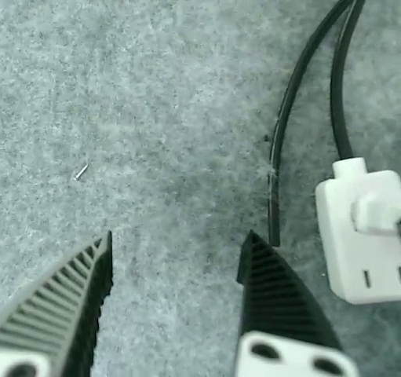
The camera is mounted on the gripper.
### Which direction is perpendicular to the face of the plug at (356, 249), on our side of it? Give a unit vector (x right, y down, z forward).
[-0.18, -0.14, -0.97]

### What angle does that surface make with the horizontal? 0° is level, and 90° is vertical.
12 deg.

